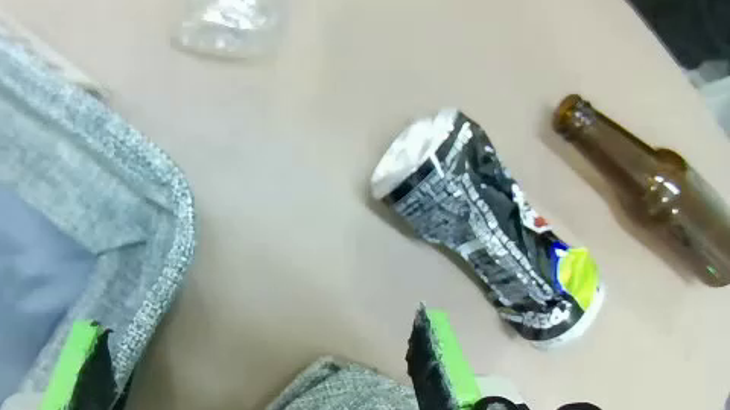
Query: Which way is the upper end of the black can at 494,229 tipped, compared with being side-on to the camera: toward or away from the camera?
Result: Toward
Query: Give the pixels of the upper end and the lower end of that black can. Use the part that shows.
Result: 401,130 and 582,332
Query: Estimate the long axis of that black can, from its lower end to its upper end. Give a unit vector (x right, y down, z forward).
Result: x=-0.69, y=-0.66, z=-0.29
